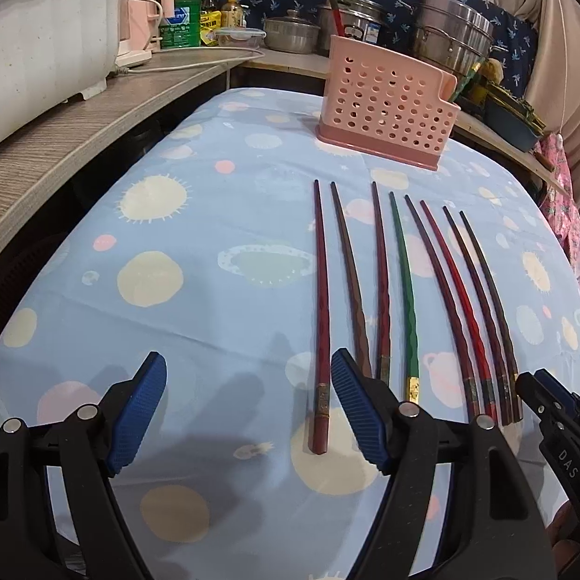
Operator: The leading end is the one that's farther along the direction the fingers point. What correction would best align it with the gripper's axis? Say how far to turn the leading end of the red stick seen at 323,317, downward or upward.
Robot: Turn it 38 deg down
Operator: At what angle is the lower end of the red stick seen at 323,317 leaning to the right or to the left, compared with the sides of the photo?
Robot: 1 deg right
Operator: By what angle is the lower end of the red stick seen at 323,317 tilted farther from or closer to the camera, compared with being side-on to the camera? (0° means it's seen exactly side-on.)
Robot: 38 deg closer
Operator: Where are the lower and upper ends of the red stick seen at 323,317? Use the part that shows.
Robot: 318,454 and 315,179
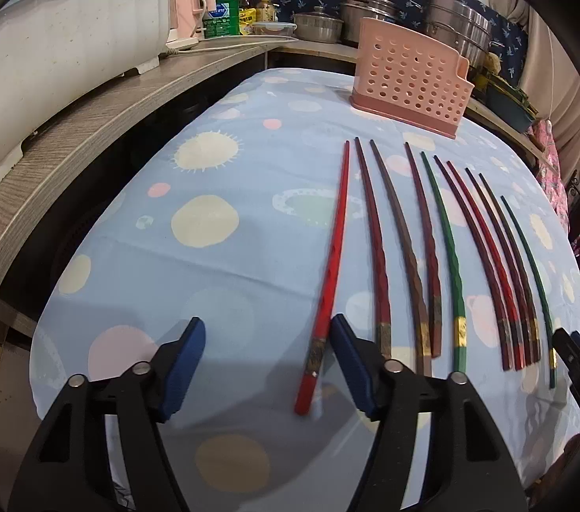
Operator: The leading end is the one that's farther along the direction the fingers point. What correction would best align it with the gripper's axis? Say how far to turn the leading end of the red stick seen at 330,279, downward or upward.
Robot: Turn it 42 deg down
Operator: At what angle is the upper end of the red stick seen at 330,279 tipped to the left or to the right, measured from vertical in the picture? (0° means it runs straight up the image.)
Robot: 10 deg right
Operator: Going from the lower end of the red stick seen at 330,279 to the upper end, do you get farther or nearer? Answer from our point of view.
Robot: Farther
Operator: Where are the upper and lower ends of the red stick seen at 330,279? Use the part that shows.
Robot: 346,140 and 299,414
